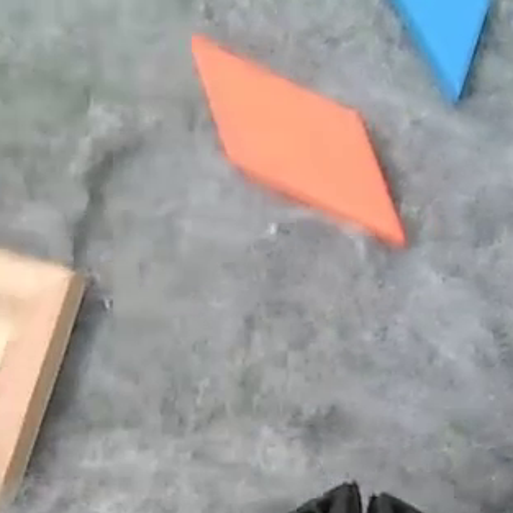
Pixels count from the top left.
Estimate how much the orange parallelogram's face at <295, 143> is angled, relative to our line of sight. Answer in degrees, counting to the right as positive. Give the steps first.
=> Normal (right, down, forward): (-0.12, -0.29, -0.95)
Result: -4
